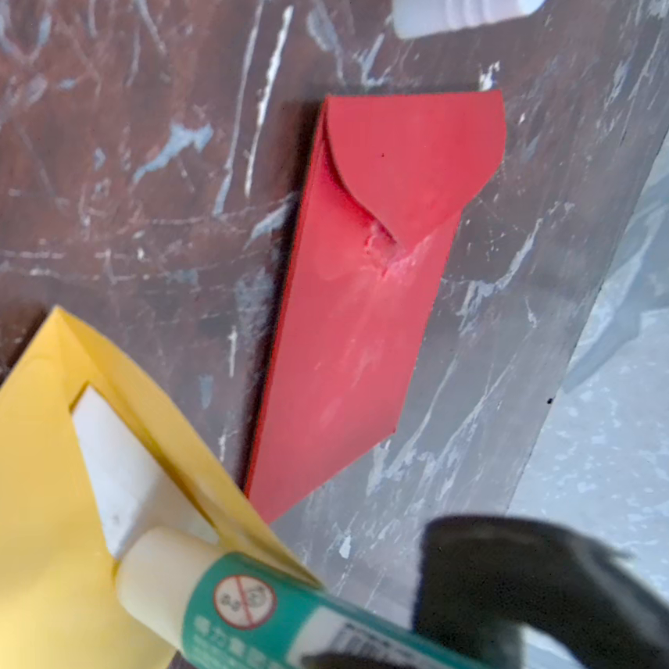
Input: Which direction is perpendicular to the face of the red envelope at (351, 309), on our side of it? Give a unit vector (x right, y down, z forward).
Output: [0.91, 0.27, -0.33]
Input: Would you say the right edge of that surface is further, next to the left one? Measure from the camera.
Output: Yes
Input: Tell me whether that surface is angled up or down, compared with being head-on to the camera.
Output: Down
